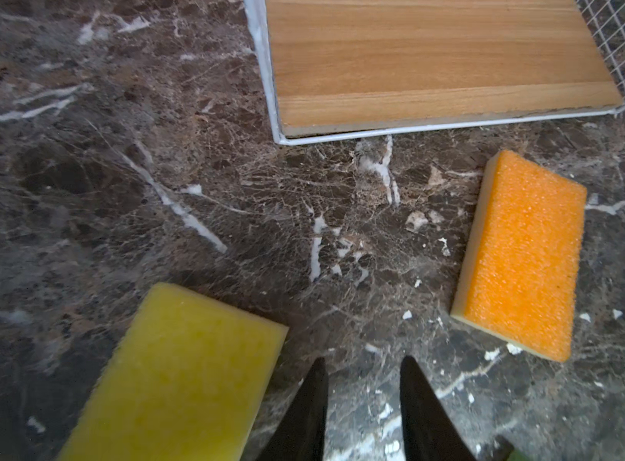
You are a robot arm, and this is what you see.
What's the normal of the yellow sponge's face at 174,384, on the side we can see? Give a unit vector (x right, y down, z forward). (0.02, -0.23, -0.97)
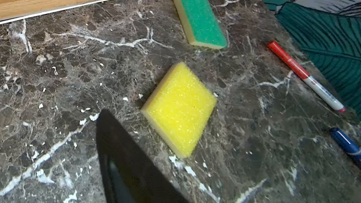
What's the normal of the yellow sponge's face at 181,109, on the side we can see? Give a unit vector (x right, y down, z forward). (0.66, -0.27, -0.70)
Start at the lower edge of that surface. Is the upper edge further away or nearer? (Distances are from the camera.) Further away
